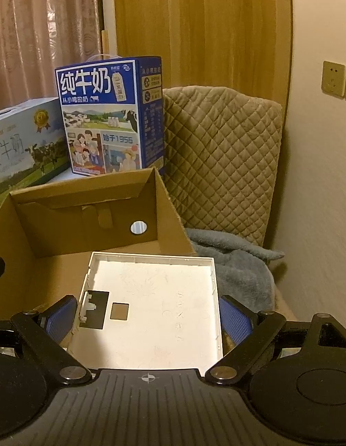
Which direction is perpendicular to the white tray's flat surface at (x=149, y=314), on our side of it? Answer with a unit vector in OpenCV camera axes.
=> x=0.06, y=-0.71, z=-0.70
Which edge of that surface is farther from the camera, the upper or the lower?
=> The upper edge
